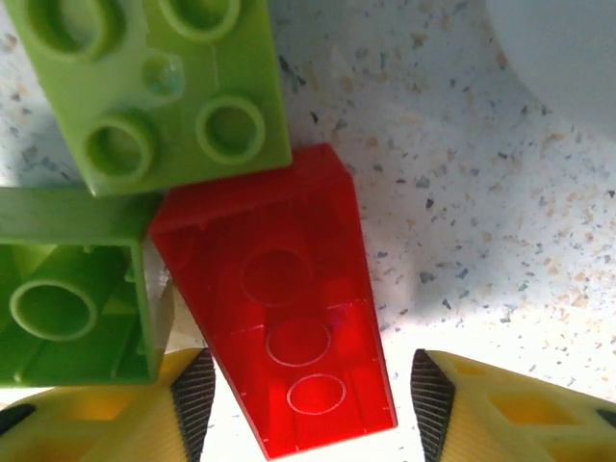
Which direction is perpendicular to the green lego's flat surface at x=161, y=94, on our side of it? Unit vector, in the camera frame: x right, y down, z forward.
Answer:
(0.12, 0.44, -0.89)
